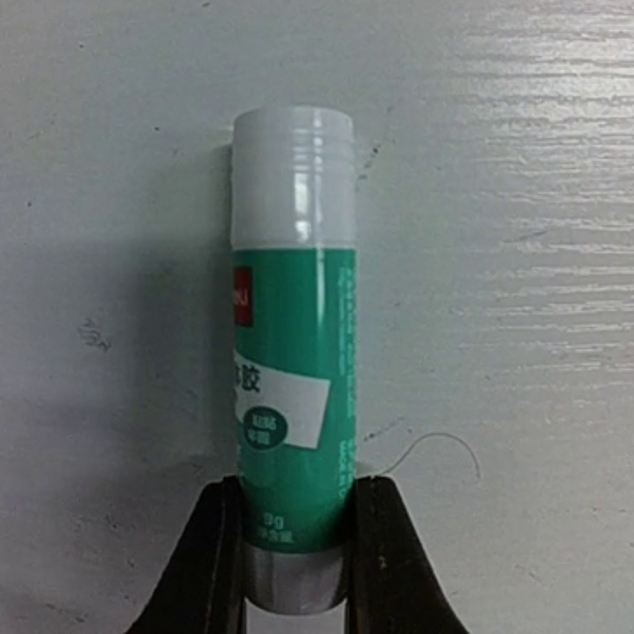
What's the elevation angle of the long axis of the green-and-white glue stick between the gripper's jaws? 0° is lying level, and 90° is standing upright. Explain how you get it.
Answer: Ends: lower column 299, row 613; upper column 291, row 107
Axis, upper to lower (right, down, forward): x=0.02, y=1.00, z=0.09
Up: x=-0.14, y=0.17, z=-0.97
Result: 5 degrees
